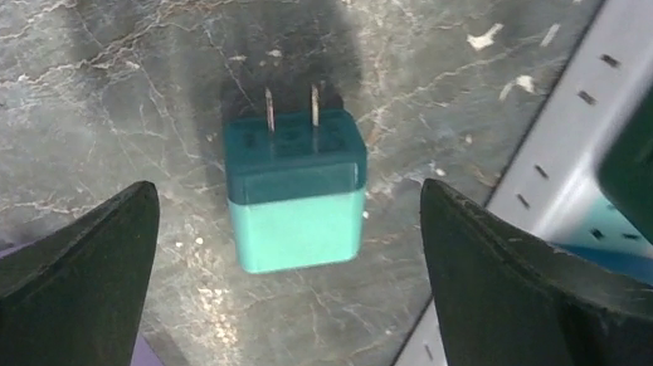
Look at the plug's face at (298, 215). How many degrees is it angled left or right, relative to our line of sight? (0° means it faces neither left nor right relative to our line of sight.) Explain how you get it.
Normal (right, down, forward): [0.20, 0.62, -0.76]
Result: Right by 12 degrees
